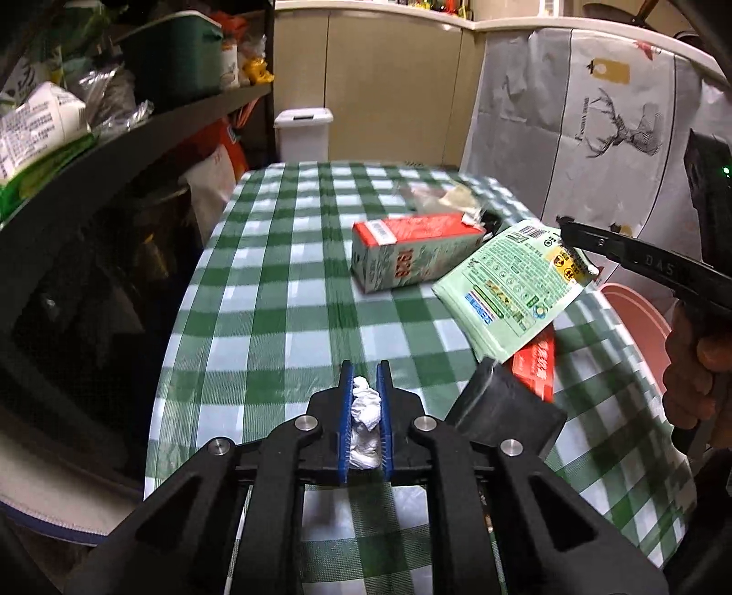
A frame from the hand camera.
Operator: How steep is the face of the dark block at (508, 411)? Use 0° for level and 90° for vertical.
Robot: 20 deg.
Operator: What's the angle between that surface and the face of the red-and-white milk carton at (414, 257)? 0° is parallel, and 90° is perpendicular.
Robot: 74 deg.
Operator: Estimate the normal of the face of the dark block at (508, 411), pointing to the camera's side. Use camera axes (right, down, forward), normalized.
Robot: x=-0.09, y=-0.46, z=-0.89
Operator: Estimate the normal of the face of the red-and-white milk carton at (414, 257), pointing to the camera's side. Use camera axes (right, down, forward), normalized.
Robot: x=0.35, y=0.64, z=-0.68
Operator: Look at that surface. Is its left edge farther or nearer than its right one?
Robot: Nearer.
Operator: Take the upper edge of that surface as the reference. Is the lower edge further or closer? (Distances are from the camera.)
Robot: Further.
